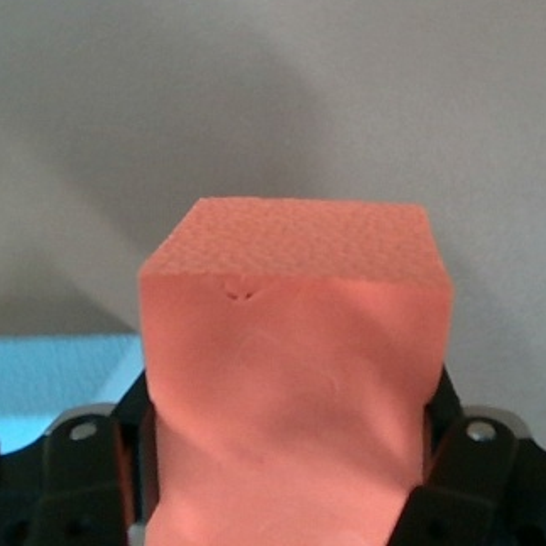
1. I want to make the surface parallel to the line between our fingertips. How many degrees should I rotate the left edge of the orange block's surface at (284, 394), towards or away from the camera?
Turn it 1 degree away from the camera
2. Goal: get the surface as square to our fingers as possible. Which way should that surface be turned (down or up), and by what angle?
Turn it 6 degrees up
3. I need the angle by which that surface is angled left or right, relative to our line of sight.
4 degrees left
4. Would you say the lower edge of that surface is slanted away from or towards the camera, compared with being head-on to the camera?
Away
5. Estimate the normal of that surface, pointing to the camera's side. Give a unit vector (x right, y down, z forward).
[-0.08, 0.37, -0.92]
